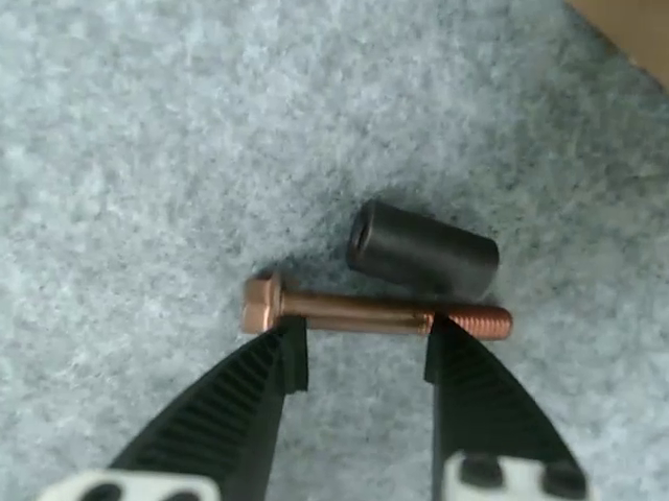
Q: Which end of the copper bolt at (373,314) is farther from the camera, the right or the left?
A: The right end.
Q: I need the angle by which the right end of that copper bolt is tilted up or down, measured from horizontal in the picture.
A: Down by 4 deg.
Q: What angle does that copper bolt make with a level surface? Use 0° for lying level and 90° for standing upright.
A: 4 deg.
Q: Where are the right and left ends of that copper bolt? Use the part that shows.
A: (511,325) and (243,304)
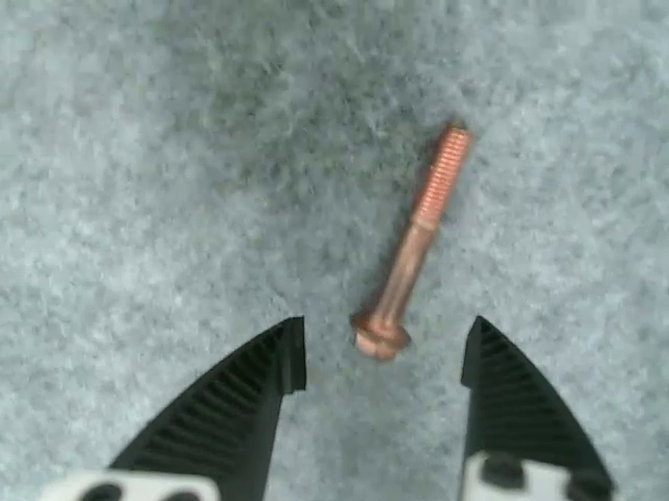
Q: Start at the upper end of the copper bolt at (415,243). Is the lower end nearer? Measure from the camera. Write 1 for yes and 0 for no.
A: 0
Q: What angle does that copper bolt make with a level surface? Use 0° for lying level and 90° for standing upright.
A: 2 deg.
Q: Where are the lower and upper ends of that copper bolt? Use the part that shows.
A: (368,355) and (463,126)
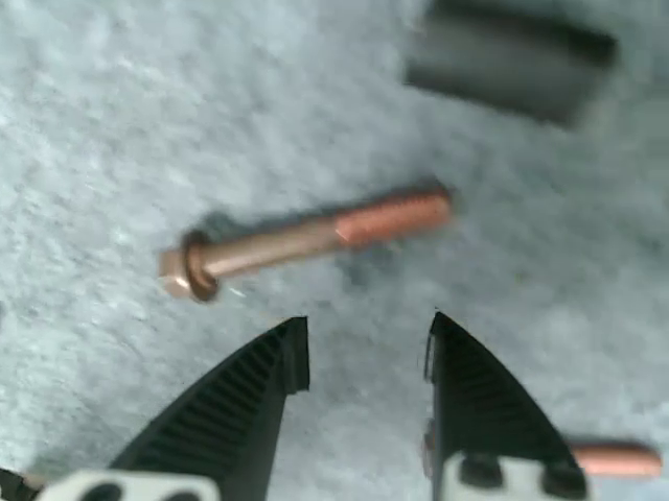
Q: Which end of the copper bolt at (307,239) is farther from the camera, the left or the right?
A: The left end.
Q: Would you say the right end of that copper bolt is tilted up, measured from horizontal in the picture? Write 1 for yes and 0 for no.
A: 1
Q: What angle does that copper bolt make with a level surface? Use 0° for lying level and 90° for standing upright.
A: 1 deg.
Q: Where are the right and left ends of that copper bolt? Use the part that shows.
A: (450,204) and (160,275)
